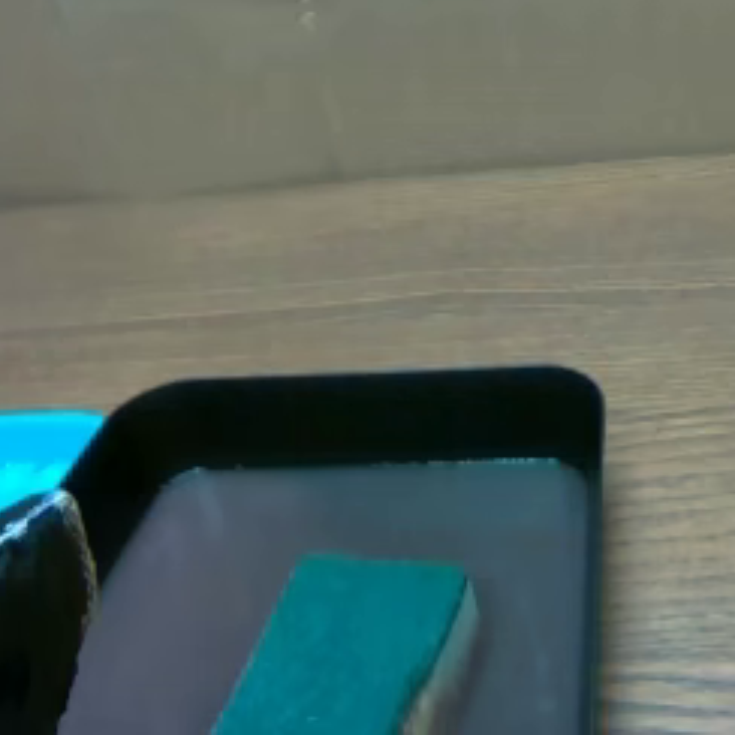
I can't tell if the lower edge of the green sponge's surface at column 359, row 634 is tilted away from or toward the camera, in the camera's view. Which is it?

Toward

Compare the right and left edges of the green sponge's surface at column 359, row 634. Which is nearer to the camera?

Right

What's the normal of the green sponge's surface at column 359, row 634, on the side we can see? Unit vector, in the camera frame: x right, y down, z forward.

(-0.19, -0.80, -0.57)

